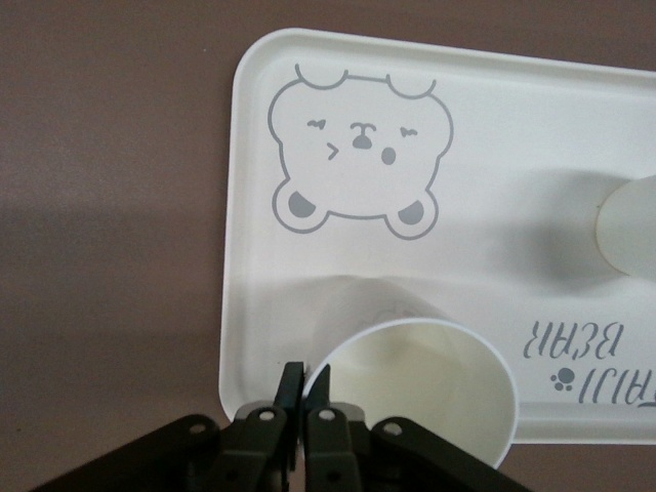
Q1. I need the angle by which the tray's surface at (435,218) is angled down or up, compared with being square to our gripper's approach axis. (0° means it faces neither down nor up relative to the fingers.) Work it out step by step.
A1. Normal (right, down, forward): x=0.10, y=0.08, z=-0.99
Fingers: x=0.01, y=-0.08, z=1.00
Result: 0°

